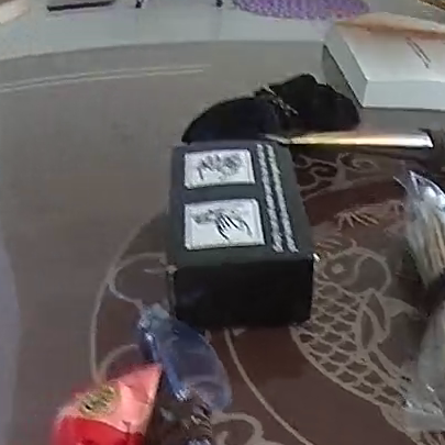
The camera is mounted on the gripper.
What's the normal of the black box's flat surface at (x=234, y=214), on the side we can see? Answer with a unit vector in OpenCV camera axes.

[-0.01, -0.83, -0.56]

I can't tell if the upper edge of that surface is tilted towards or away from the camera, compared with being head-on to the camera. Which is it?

Away from the camera

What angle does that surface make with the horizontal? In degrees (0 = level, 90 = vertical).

0 degrees

